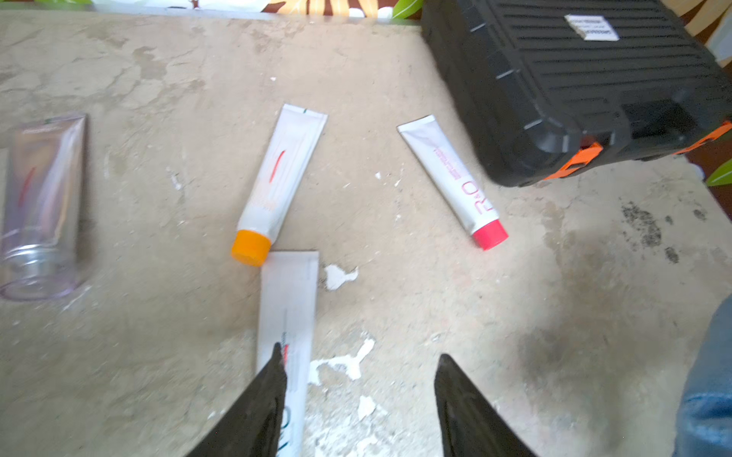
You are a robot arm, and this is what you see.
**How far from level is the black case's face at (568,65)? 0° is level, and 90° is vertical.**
0°.

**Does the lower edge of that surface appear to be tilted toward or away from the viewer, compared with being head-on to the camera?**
Toward.

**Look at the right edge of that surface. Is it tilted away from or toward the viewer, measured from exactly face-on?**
Away.

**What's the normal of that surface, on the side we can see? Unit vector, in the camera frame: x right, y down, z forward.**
(0.18, -0.36, -0.92)

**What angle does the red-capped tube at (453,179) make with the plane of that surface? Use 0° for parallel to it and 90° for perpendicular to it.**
8°.

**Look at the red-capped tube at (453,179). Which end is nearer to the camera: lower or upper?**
Lower.

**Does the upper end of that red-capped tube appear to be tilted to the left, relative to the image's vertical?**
Yes.

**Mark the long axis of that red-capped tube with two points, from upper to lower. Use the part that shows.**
(412,114) and (496,245)

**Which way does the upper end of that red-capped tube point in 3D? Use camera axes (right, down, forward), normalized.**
(-0.38, -0.83, 0.40)

